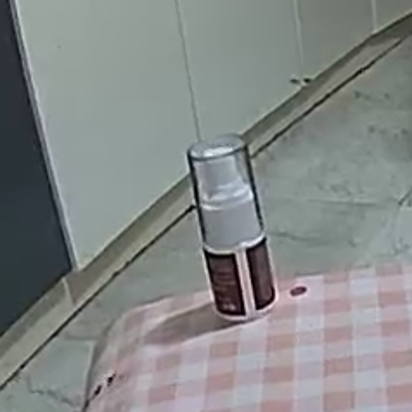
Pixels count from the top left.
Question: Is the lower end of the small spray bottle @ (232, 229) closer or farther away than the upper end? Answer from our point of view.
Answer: Farther away

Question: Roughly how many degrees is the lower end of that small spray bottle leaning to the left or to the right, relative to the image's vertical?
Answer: Right by 10 degrees

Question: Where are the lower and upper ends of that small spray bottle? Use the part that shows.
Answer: (249, 319) and (217, 140)

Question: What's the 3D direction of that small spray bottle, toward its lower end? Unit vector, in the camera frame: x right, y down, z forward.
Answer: (0.19, 0.96, 0.22)

